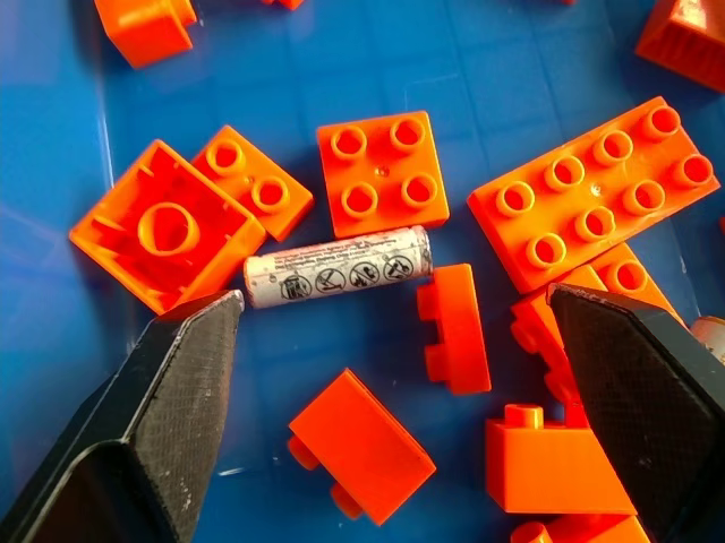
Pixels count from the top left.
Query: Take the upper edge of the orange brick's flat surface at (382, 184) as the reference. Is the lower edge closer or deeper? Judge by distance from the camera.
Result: Closer.
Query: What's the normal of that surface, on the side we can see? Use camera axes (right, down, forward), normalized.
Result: x=-0.01, y=-0.12, z=-0.99
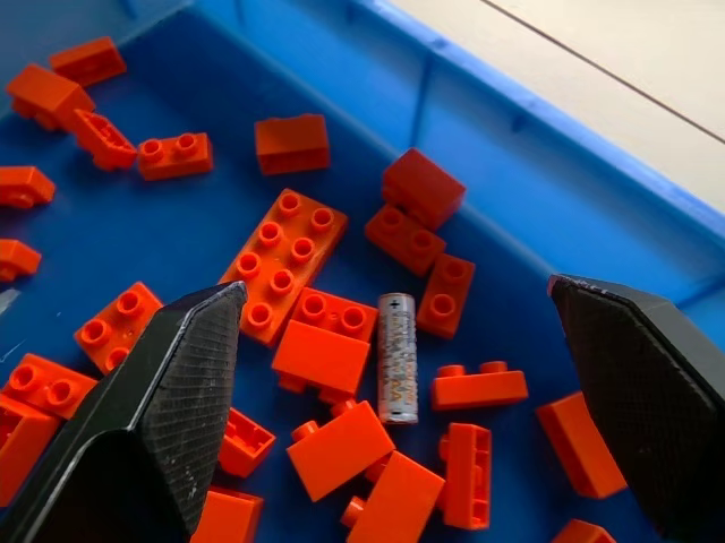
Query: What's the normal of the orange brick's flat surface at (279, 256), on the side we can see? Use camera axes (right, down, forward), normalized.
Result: x=0.02, y=-0.44, z=-0.90
